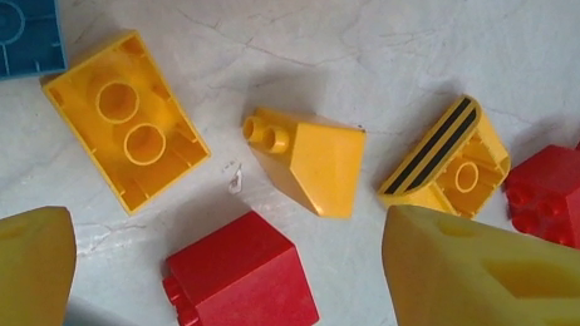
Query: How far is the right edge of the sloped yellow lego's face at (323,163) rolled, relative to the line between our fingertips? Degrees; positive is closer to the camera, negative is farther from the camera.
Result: -21
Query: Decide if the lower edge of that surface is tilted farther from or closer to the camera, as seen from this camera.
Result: farther
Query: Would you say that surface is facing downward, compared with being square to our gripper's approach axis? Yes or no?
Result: no
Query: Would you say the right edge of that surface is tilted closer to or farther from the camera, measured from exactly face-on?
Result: farther
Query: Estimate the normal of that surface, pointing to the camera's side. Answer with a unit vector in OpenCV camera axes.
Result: x=0.48, y=0.27, z=-0.83
